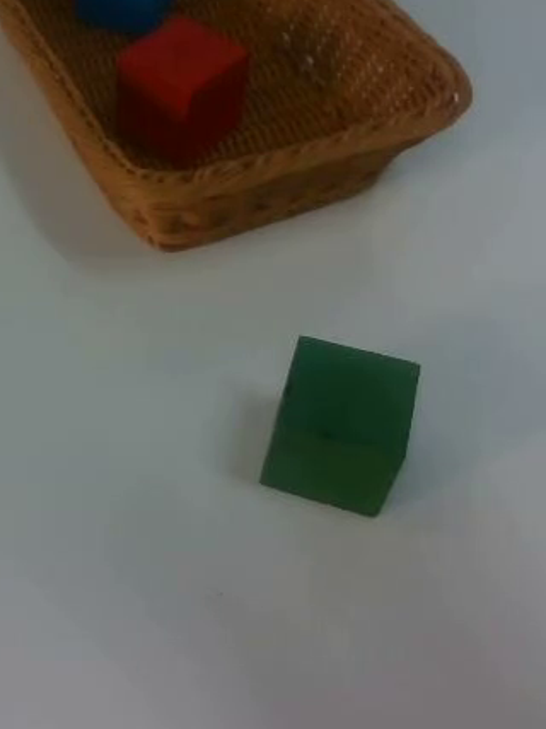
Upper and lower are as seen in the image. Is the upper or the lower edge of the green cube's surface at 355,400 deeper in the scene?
The upper edge.
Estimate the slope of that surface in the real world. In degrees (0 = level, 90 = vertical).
1 deg.
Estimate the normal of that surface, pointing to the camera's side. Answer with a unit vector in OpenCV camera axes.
[0.15, -0.61, -0.78]
